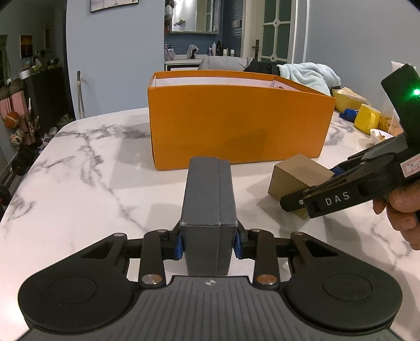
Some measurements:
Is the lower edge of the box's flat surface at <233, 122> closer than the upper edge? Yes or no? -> No
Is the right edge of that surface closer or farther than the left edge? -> Farther
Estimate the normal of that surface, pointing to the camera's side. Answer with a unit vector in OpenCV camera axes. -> [0.22, 0.56, -0.80]
